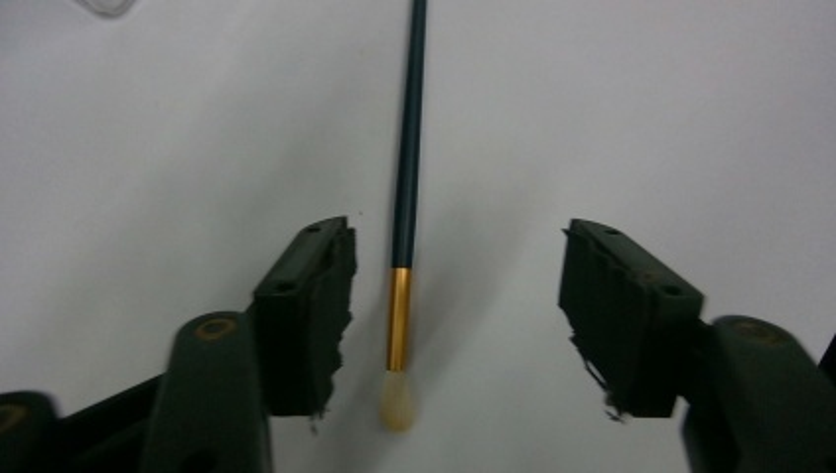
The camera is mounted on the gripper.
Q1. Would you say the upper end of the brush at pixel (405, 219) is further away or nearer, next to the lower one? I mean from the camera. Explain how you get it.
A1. Ends: upper (419, 0); lower (391, 430)
Axis, lower to upper (right, down, forward): x=0.06, y=-0.99, z=0.10
Result: Further away

